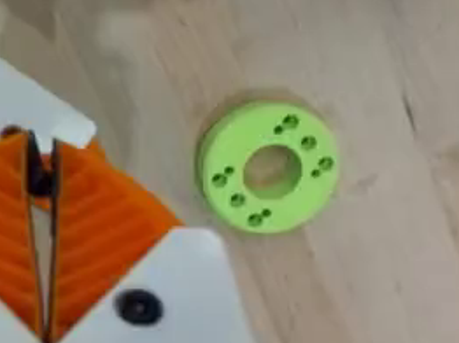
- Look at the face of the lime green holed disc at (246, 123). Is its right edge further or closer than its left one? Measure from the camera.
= Further
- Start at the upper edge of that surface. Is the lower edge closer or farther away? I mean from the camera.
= Farther away
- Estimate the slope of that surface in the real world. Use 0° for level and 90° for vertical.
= 2°
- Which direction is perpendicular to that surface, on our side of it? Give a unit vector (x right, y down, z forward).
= (0.28, 0.33, -0.90)
